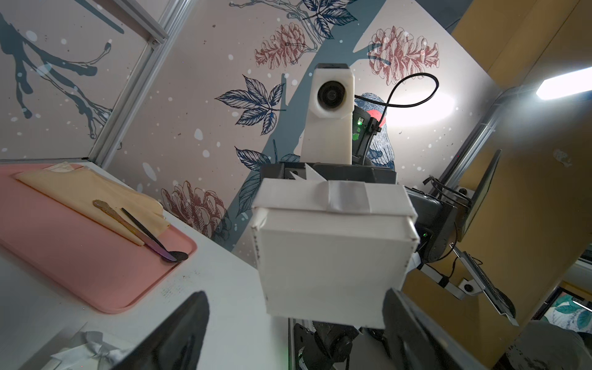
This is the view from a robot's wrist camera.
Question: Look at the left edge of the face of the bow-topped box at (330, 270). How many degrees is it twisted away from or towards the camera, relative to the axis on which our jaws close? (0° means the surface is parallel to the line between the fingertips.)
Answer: away by 7 degrees

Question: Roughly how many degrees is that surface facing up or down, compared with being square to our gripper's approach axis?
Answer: down by 2 degrees

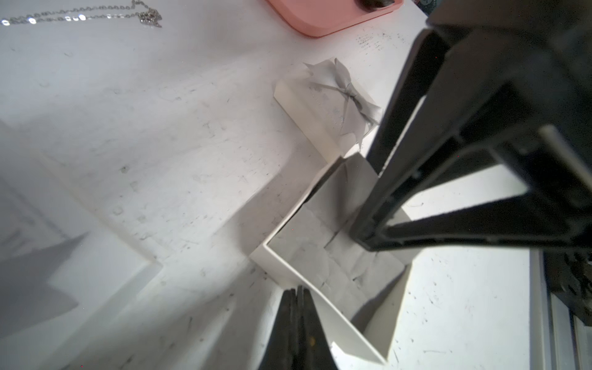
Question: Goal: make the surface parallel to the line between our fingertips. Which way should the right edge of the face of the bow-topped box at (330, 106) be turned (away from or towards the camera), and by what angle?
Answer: turn it towards the camera by 17 degrees

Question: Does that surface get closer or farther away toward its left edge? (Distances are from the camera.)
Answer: closer

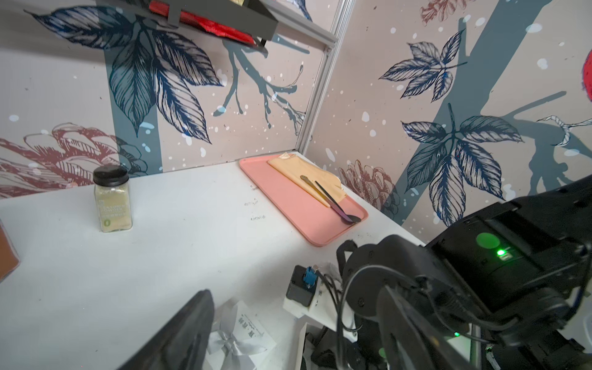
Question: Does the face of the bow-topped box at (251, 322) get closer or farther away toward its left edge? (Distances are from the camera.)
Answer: closer

